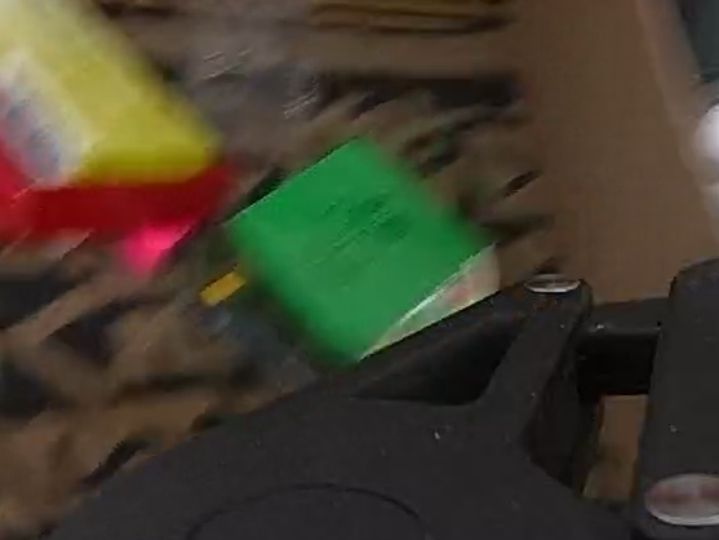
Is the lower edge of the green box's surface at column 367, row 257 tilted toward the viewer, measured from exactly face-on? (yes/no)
Yes

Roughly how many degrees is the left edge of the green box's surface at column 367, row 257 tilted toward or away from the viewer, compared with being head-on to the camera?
3° toward

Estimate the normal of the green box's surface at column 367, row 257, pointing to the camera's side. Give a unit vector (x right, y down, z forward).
(0.03, -0.53, -0.85)

